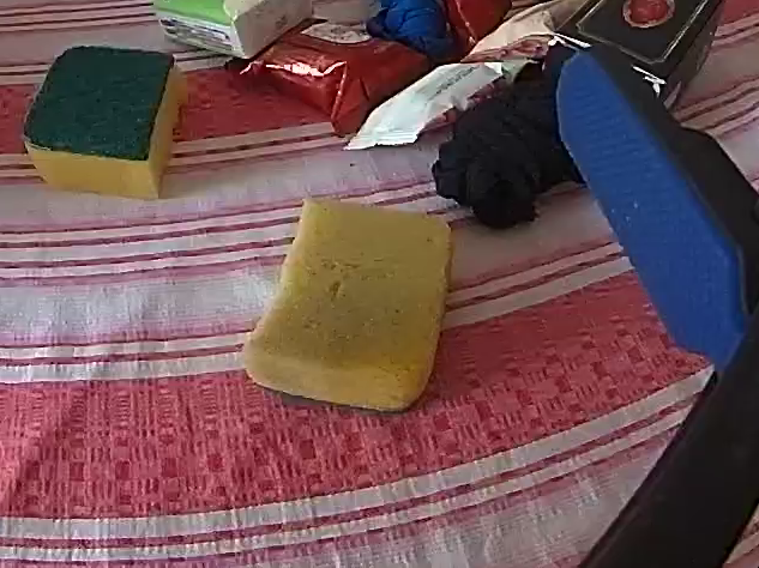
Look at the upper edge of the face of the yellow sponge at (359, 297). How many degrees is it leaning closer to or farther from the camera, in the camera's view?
33 degrees farther
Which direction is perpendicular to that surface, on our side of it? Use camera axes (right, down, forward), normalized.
[0.06, -0.56, -0.83]
